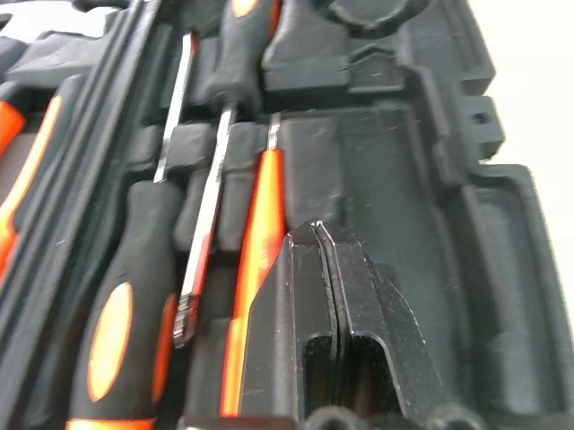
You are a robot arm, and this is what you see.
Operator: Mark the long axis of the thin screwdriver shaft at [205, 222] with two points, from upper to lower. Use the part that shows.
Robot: [230, 102] and [180, 347]
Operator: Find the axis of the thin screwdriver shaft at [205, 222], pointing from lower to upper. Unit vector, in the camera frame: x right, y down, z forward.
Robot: [0.09, -0.90, 0.43]
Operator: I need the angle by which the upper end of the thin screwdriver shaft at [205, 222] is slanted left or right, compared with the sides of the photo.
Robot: right by 12 deg
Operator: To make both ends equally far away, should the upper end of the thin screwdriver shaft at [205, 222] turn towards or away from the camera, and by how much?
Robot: turn it towards the camera by 25 deg
